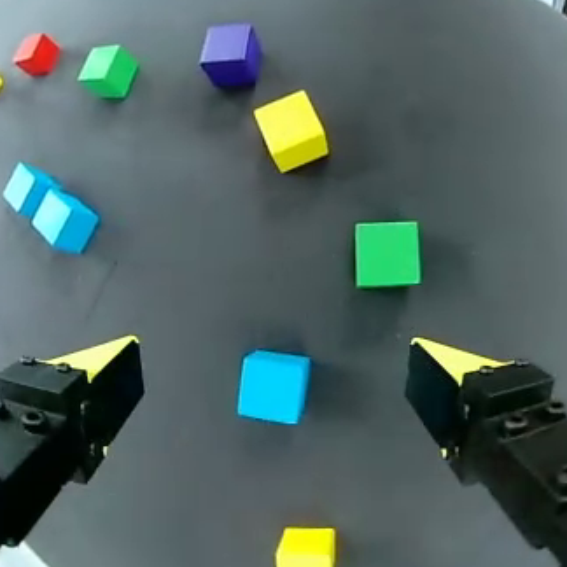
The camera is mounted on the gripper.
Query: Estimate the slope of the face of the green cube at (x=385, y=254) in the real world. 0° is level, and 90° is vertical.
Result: 1°
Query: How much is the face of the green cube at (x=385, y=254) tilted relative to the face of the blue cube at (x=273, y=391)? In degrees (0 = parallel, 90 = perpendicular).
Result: 2°
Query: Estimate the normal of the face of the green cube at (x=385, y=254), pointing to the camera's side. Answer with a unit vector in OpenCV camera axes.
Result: x=-0.19, y=-0.03, z=-0.98
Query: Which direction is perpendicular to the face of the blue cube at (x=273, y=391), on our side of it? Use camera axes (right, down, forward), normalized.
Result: x=-0.17, y=-0.06, z=-0.98
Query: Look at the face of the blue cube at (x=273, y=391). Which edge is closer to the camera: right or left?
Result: right
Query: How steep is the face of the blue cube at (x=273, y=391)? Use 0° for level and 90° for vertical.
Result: 2°
